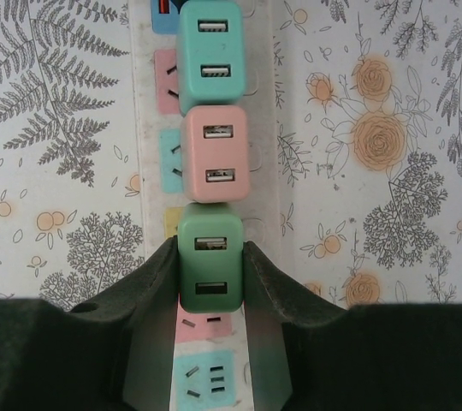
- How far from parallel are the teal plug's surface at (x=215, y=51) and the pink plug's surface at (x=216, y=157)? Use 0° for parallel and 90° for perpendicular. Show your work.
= Normal (right, down, forward): x=0.19, y=0.06, z=-0.98
Other normal: x=0.17, y=0.08, z=-0.98
Result: 2°
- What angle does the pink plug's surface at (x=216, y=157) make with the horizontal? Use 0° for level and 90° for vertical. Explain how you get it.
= Normal (right, down, forward): x=0.17, y=0.08, z=-0.98
Up: x=0.19, y=0.07, z=-0.98
Result: 1°
